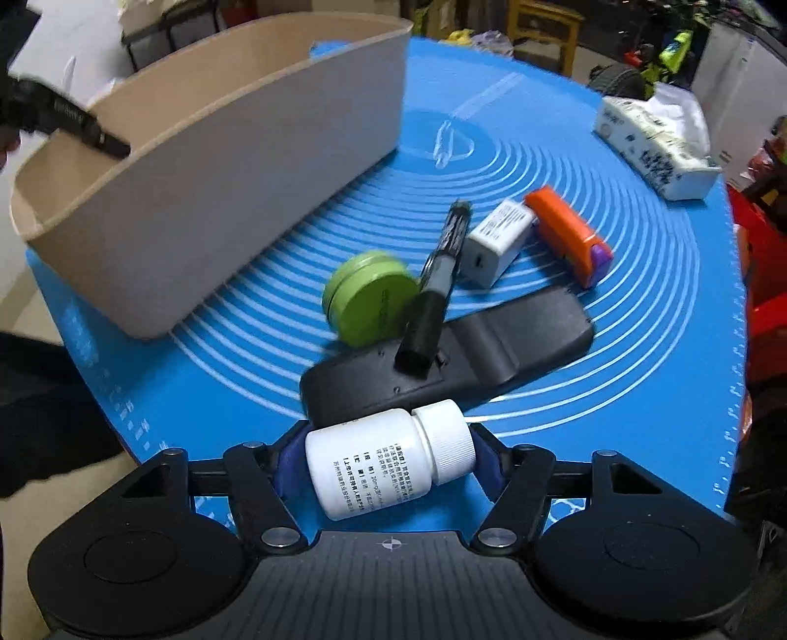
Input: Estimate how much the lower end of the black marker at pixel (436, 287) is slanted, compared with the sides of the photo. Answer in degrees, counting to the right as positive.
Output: -18
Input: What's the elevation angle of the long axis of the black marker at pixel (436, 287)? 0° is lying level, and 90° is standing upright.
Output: 9°
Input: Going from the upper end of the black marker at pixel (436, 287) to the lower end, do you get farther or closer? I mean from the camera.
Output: closer
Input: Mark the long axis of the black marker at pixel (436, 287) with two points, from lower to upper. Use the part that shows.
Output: (408, 374) and (463, 200)
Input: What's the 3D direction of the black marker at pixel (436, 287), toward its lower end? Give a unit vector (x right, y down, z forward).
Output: (-0.29, 0.72, -0.63)
